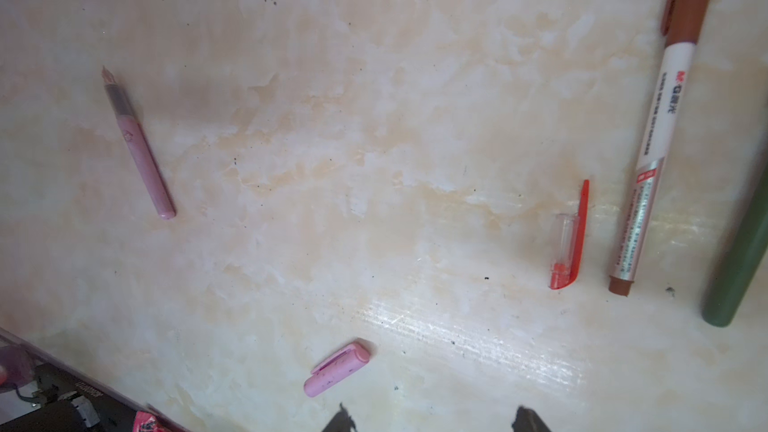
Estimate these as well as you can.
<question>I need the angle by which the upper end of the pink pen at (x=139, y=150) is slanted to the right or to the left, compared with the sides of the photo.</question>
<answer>23 degrees left</answer>
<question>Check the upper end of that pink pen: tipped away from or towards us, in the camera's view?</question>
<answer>away</answer>
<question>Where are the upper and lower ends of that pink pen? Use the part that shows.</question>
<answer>(x=105, y=67) and (x=168, y=219)</answer>
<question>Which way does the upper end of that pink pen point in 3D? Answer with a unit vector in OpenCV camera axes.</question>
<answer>x=-0.39, y=-0.91, z=0.16</answer>
